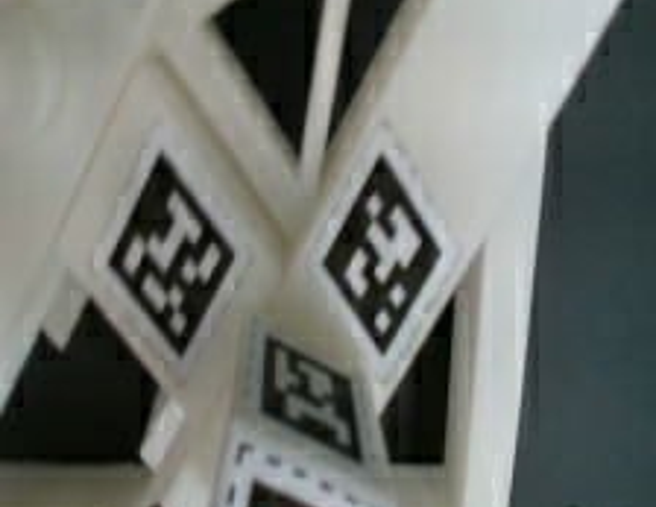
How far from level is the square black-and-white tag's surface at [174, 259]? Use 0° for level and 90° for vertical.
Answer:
1°
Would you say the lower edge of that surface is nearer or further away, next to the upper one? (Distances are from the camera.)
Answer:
further away
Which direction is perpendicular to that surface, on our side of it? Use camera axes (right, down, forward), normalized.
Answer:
(0.07, 0.28, -0.96)
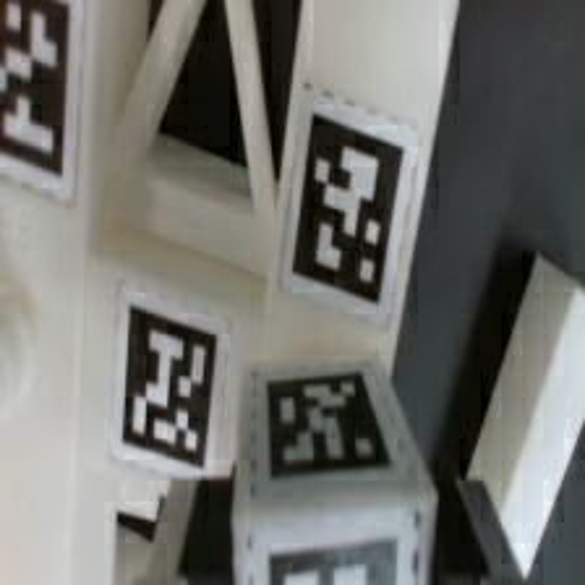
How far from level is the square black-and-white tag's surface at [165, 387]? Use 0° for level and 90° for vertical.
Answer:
1°
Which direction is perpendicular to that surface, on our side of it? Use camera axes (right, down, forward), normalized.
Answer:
(-0.02, 0.28, -0.96)
